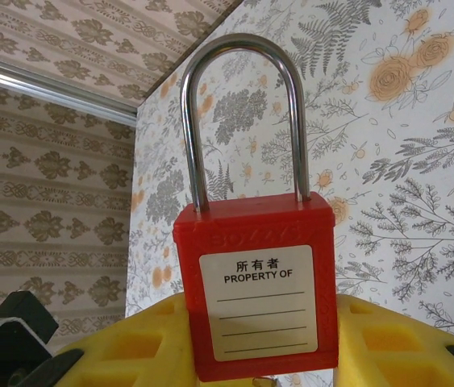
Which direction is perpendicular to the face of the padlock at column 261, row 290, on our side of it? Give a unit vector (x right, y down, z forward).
x=-0.09, y=0.27, z=-0.96
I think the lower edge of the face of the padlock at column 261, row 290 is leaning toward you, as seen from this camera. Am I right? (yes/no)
no
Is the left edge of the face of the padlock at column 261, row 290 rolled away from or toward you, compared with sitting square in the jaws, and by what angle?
1 degree toward
